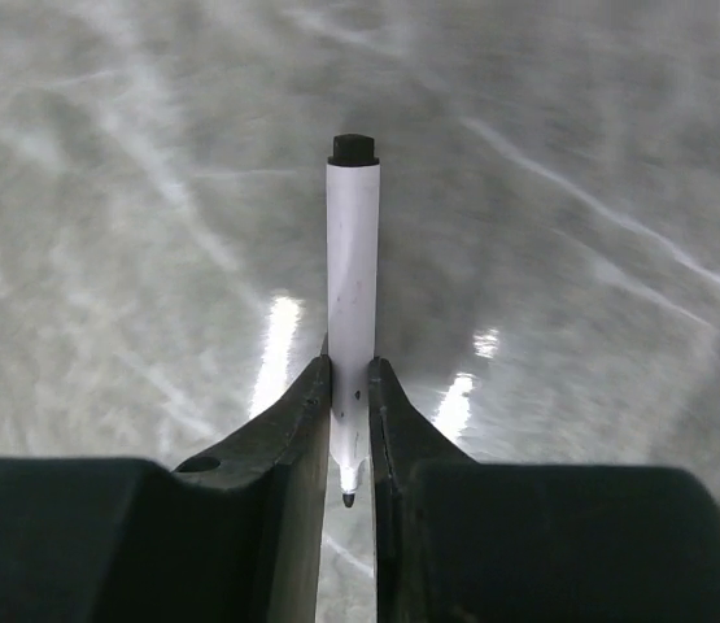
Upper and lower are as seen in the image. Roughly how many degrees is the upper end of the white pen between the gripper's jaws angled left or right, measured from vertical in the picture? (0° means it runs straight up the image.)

Right by 1°.

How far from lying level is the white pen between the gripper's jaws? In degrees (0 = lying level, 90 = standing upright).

2°.

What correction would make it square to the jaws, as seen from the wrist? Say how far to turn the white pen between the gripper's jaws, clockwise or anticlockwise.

Turn it anticlockwise by 2°.

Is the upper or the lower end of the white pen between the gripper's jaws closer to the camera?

Upper.

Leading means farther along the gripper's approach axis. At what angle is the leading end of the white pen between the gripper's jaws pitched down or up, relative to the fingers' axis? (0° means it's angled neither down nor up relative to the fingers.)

Up by 64°.

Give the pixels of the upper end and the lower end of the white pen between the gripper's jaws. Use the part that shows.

(355, 135) and (347, 506)

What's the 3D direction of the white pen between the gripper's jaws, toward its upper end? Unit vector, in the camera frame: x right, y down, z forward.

(0.03, -0.91, -0.41)

